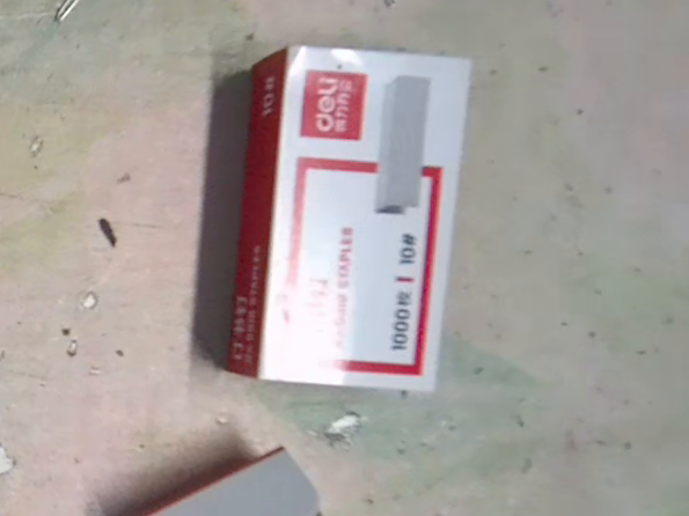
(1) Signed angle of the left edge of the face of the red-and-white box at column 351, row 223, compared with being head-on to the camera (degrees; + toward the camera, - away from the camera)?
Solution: 32
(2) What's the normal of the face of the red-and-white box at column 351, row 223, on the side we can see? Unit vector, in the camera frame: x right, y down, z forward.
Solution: [0.53, -0.02, -0.85]
